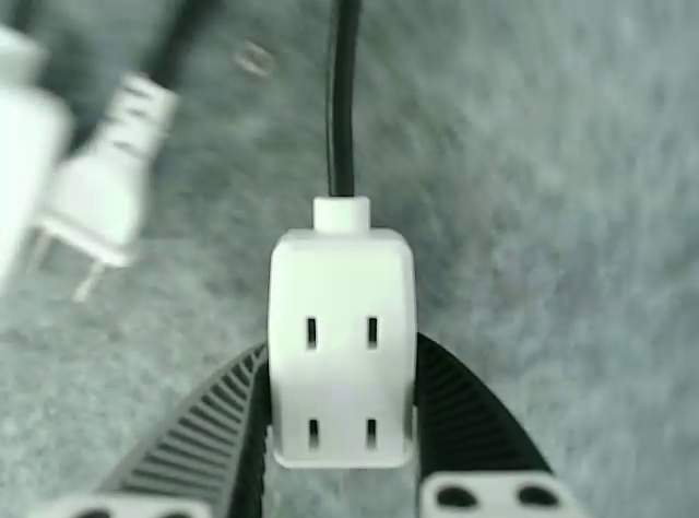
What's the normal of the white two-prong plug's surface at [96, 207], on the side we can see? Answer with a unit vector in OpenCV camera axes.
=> [0.02, 0.39, -0.92]
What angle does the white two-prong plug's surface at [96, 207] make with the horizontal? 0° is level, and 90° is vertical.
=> 2°.
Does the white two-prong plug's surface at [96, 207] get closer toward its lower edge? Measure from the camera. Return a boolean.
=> False
